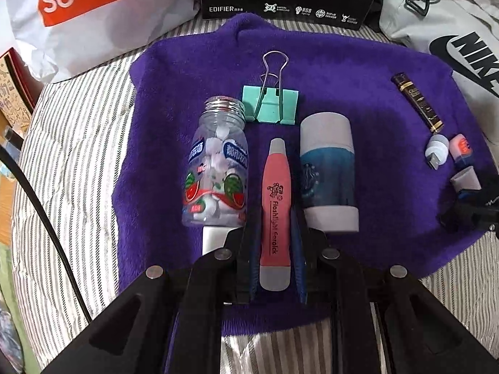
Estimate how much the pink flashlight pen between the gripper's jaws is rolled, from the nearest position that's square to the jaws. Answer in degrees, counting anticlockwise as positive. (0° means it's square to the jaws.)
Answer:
-2
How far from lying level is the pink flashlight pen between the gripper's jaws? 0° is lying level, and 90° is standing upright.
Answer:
1°.
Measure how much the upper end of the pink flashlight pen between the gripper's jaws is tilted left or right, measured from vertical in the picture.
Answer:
2° right.
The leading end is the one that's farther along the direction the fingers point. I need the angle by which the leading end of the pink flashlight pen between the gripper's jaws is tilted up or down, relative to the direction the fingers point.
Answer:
52° up.
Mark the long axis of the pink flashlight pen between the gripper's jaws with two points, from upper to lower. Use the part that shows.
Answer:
(278, 138) and (273, 291)
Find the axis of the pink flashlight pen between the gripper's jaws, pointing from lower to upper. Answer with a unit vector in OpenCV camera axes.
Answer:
(0.07, -0.97, 0.24)
